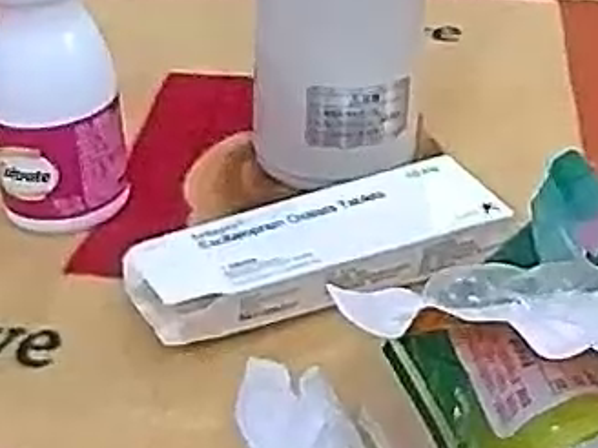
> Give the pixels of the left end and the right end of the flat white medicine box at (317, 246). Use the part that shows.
(130, 307) and (505, 186)
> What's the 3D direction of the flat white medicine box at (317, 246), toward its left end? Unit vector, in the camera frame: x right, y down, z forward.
(-0.88, 0.27, -0.40)
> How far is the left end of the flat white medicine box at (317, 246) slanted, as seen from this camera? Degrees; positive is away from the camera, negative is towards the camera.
-25
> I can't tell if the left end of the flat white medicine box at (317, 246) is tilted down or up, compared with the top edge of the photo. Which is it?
down
